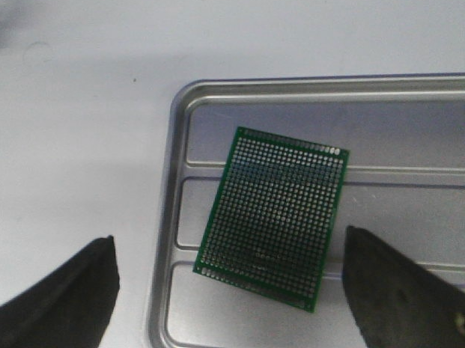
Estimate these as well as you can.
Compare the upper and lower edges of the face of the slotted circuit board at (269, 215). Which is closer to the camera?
lower

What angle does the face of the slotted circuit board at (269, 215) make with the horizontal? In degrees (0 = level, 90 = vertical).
1°

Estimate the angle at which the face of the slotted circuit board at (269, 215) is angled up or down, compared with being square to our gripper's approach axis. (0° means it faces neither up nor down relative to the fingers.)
up by 40°

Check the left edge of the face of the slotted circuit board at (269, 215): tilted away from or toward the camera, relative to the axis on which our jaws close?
away

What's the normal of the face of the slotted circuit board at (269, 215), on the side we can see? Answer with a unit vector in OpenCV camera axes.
(-0.15, -0.29, -0.95)

